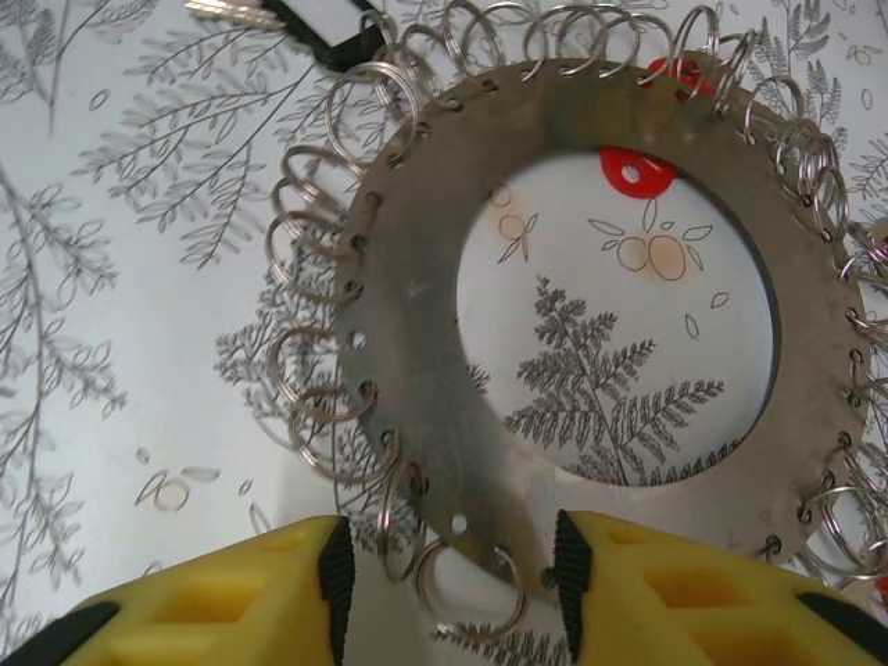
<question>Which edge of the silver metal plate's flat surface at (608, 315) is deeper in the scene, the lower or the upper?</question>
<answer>The upper edge</answer>
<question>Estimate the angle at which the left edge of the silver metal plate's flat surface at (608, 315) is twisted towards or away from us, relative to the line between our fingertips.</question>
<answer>Towards us by 11 degrees</answer>
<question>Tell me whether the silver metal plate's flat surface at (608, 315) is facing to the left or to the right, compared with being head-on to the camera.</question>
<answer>To the right</answer>
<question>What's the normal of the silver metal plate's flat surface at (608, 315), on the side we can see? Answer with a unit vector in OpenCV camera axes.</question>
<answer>[0.18, -0.24, -0.95]</answer>
